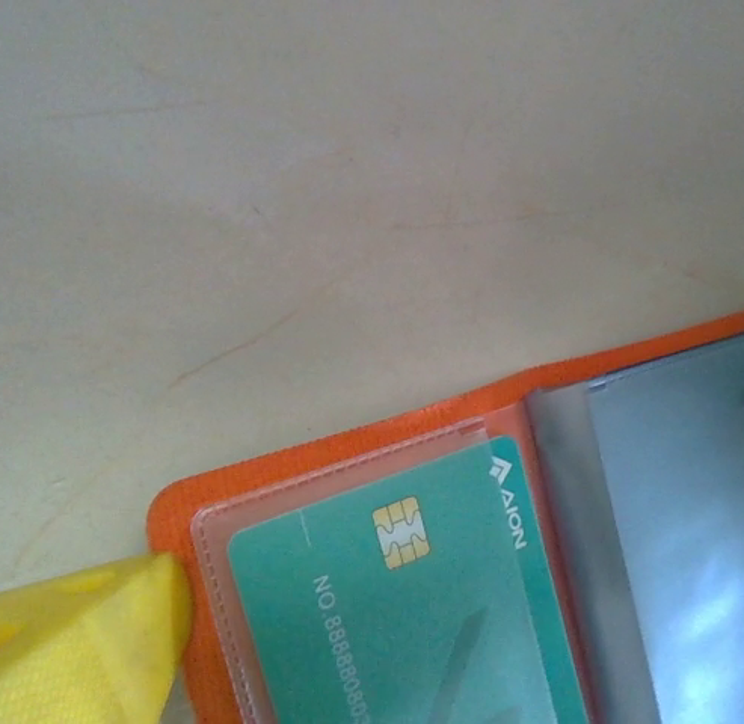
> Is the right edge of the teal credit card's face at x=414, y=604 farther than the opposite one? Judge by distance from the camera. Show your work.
Normal (right, down, forward): x=0.20, y=-0.03, z=-0.98
Result: Yep.
